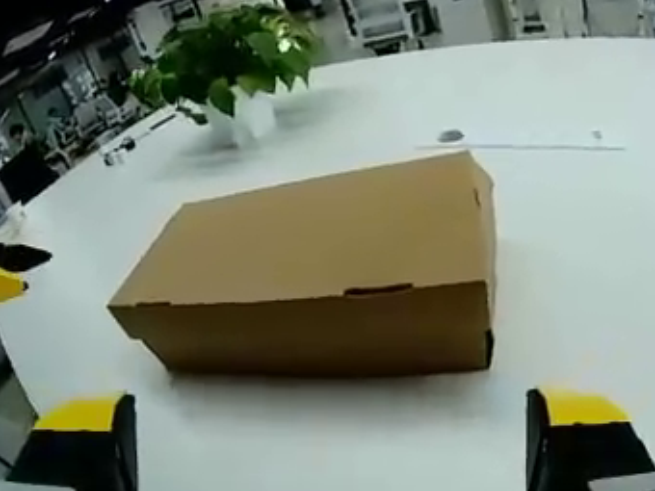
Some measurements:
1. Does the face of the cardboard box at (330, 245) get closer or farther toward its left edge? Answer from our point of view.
Farther.
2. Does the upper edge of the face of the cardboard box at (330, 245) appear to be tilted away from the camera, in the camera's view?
Yes.
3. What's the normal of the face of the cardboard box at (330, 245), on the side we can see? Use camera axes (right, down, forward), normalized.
(-0.32, -0.76, -0.56)
